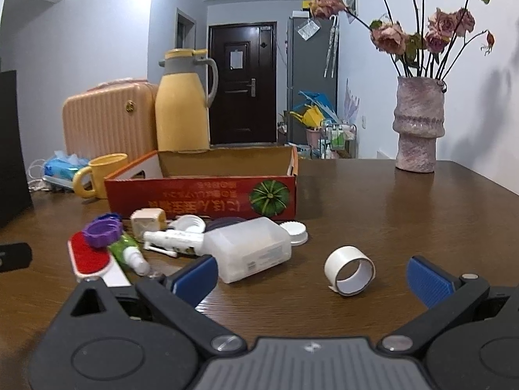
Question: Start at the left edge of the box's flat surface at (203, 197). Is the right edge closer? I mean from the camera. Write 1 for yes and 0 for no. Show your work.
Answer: Normal (right, down, forward): [-0.10, 0.39, -0.92]
Result: 1

